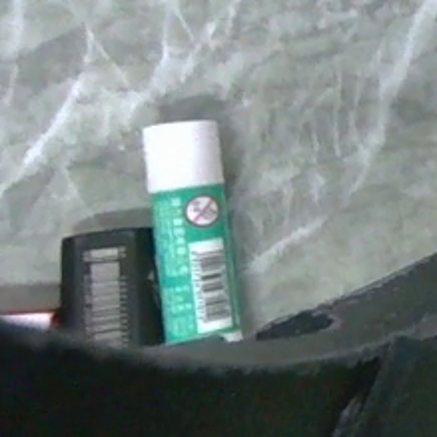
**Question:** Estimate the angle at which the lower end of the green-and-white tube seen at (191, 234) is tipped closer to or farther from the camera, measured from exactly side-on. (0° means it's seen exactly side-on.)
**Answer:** 0°

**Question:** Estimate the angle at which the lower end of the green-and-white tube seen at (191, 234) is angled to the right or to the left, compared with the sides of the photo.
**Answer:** 9° right

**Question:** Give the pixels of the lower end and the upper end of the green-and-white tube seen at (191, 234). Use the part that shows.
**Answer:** (208, 347) and (174, 122)

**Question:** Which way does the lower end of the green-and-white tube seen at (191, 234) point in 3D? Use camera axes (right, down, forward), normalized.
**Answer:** x=0.17, y=0.99, z=-0.01

